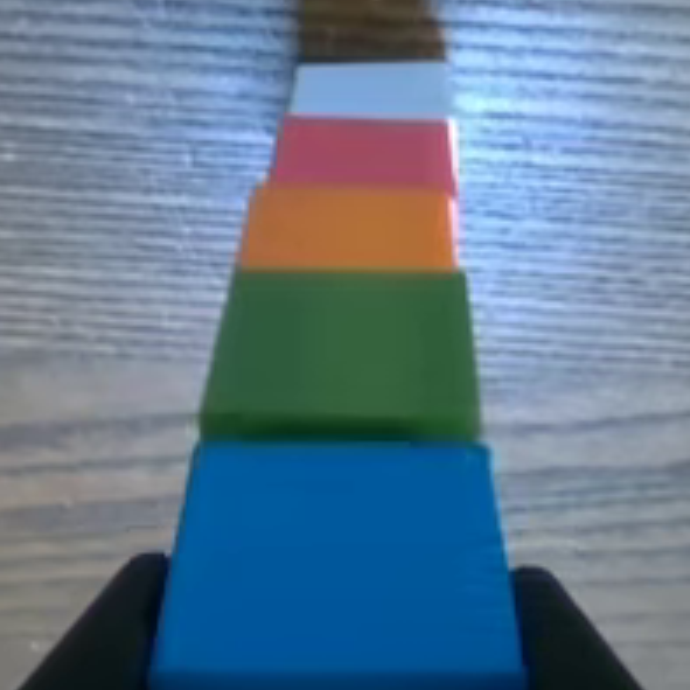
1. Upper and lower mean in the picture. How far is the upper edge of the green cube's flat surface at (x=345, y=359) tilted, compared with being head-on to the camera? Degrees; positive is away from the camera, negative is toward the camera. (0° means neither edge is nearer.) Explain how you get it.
Normal (right, down, forward): (0.01, -0.84, -0.54)
Result: 56
